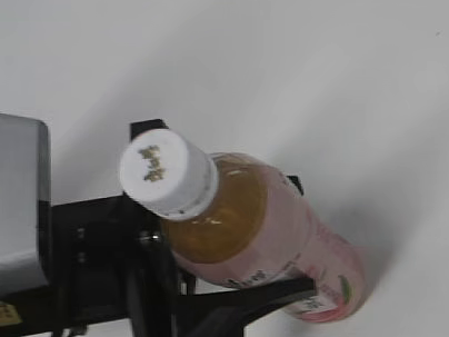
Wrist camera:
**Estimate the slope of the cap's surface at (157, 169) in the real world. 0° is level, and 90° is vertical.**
12 degrees

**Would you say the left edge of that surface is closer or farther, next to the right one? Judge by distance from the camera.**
farther

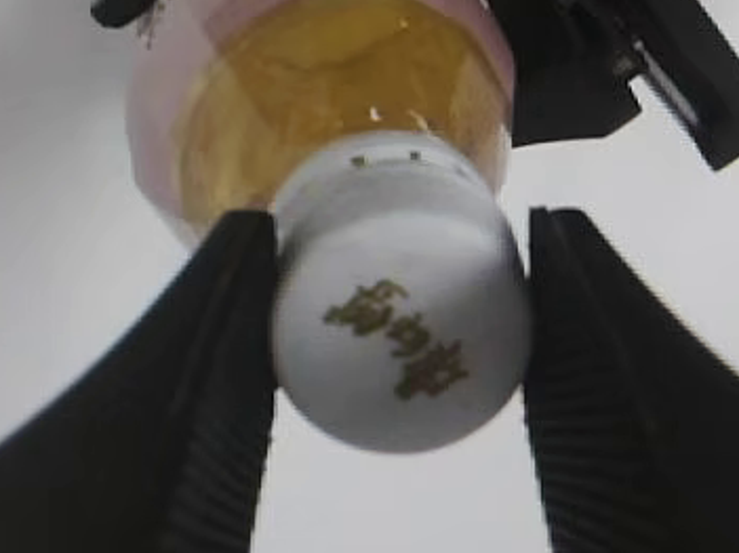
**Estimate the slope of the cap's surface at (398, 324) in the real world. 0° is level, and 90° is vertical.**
32 degrees

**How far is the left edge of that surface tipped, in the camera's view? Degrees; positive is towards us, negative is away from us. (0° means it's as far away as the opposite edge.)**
7

